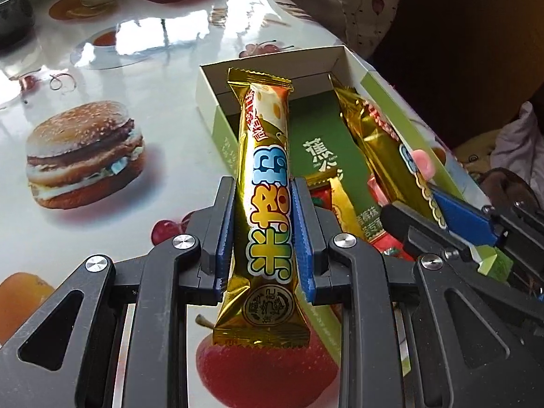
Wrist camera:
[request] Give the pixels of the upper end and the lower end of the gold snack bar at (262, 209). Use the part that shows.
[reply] (263, 68) and (261, 348)
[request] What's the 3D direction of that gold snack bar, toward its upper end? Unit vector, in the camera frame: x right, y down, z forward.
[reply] x=-0.01, y=-0.94, z=0.33
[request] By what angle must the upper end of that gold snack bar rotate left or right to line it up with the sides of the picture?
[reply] 0°
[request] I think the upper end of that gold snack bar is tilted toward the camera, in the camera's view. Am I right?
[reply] no
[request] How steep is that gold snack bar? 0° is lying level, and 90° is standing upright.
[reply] 3°
